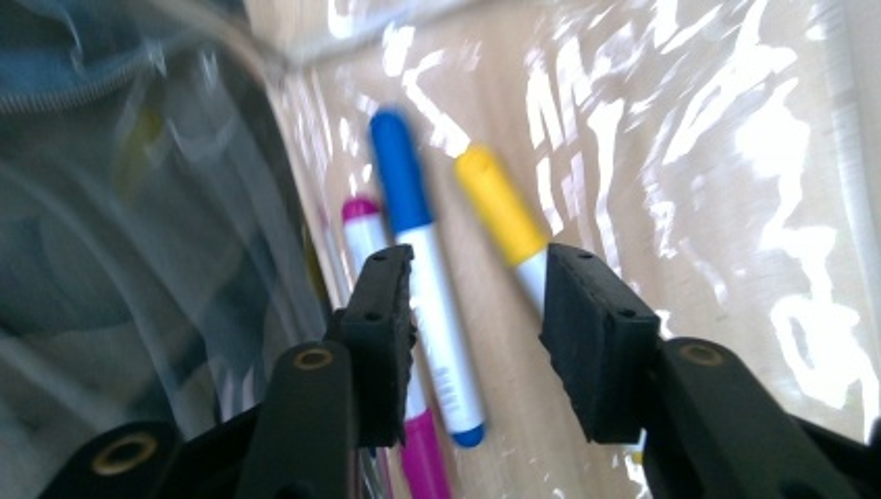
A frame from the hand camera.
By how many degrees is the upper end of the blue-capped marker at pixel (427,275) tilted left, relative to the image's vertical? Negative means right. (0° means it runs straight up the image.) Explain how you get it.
Ends: upper (385,109); lower (470,447)
Result: 14
